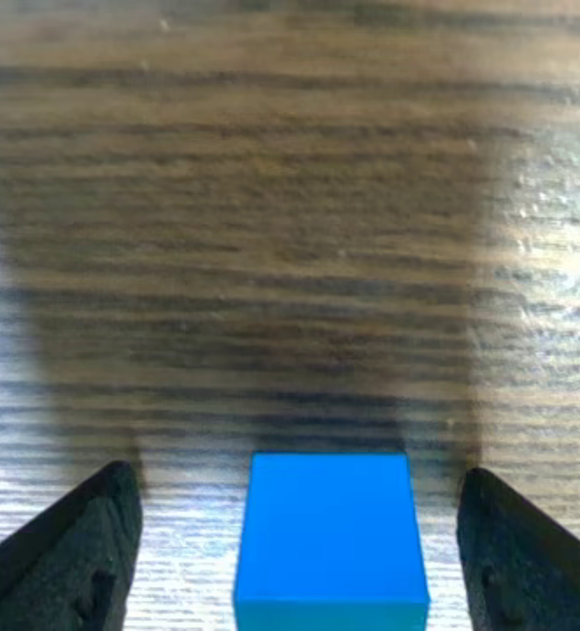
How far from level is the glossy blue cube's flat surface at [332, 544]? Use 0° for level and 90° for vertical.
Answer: 88 degrees.
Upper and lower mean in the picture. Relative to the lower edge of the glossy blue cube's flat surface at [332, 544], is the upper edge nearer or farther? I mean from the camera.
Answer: Farther.
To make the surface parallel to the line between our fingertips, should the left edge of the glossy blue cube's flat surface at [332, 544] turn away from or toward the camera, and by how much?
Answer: Turn it toward the camera by 2 degrees.
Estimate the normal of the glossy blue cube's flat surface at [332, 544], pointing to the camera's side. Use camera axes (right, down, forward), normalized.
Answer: x=-0.02, y=-0.85, z=-0.53
